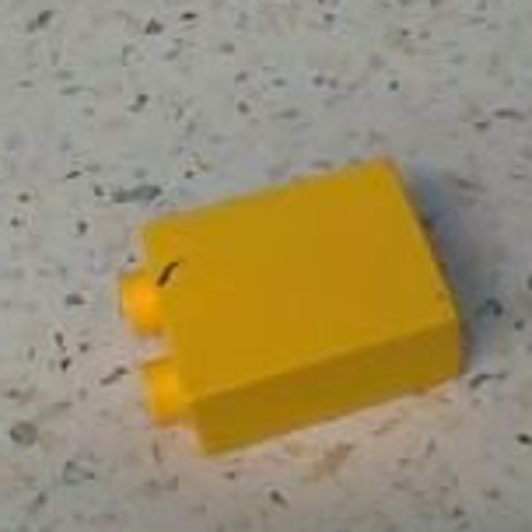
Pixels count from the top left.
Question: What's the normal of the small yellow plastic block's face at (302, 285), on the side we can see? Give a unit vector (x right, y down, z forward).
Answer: x=-0.16, y=-0.58, z=-0.80

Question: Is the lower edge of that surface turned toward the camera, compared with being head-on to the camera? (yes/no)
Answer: Yes

